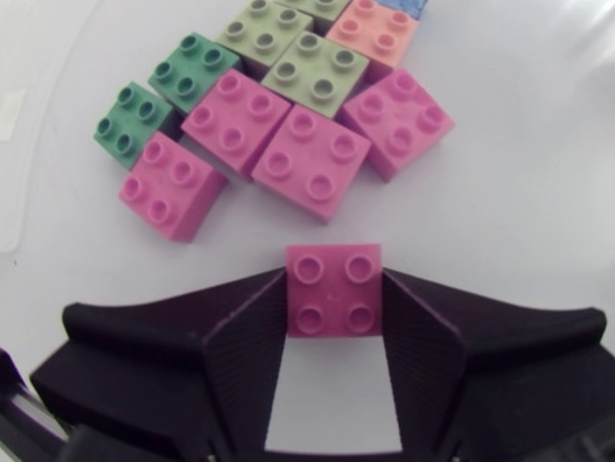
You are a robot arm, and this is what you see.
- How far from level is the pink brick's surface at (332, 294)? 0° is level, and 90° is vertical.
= 2 degrees
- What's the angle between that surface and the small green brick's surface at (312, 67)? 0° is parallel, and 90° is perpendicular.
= 2 degrees
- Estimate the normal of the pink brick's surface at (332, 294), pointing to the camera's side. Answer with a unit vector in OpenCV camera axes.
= (-0.08, -0.08, -0.99)
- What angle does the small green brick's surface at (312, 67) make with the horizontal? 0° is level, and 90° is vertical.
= 1 degree
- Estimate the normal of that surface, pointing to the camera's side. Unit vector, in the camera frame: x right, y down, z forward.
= (-0.04, -0.06, -1.00)
